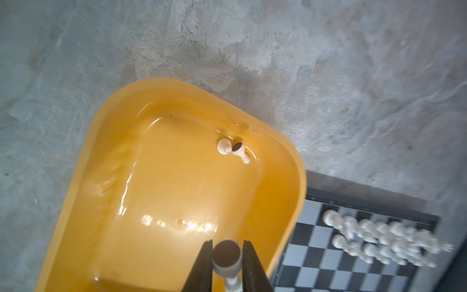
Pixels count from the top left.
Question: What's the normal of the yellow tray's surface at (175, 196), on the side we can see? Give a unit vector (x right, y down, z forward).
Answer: x=0.23, y=0.14, z=-0.96

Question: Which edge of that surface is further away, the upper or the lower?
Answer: lower

